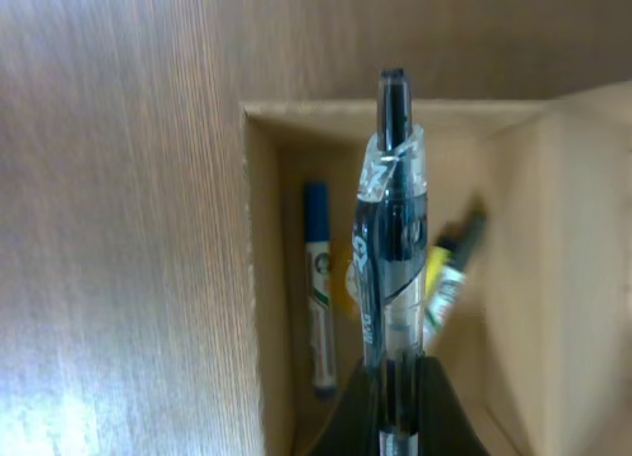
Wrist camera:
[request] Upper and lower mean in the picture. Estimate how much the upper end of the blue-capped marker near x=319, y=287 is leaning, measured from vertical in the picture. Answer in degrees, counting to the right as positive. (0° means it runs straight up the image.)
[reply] -3
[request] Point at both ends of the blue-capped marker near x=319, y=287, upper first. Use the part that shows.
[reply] x=313, y=182 and x=326, y=399
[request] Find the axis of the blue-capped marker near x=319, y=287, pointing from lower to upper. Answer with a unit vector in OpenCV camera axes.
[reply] (-0.06, -1.00, -0.05)
